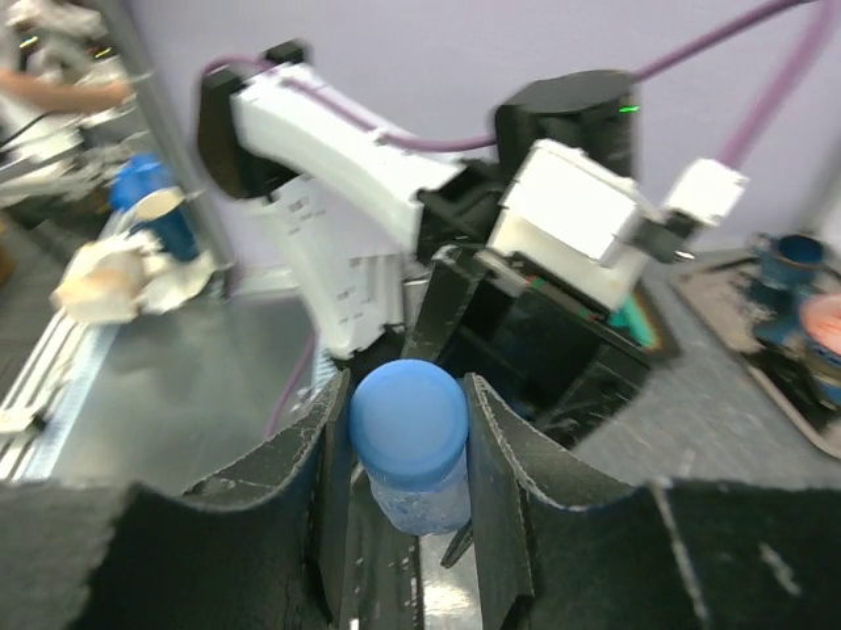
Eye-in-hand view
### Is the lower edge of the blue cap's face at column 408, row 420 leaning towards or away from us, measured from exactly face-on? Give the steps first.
Normal (right, down, forward): [0.01, -0.54, -0.84]
Result: towards

